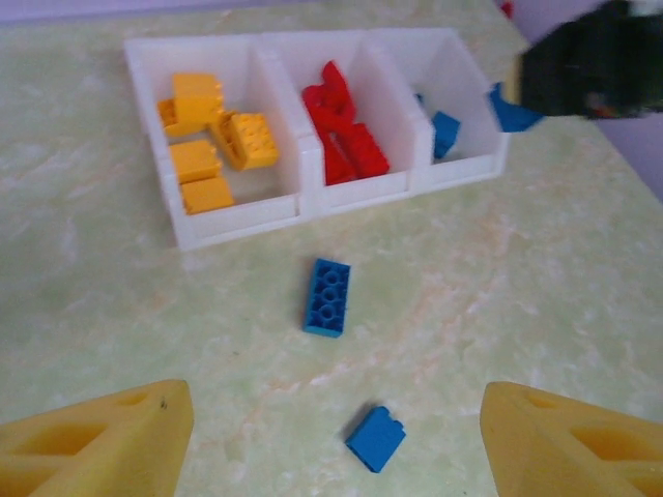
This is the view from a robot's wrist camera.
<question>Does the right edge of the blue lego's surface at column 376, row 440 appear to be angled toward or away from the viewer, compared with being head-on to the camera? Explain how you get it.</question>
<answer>Normal (right, down, forward): [0.26, -0.43, -0.86]
Result: away</answer>
